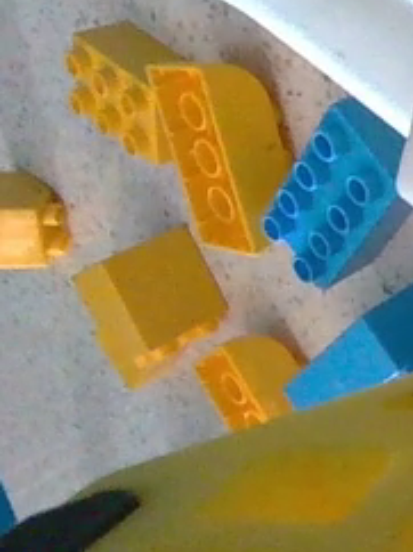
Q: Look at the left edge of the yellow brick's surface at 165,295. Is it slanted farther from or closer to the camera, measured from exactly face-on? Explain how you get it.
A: Normal (right, down, forward): x=0.32, y=-0.14, z=-0.94
Result: closer to the camera
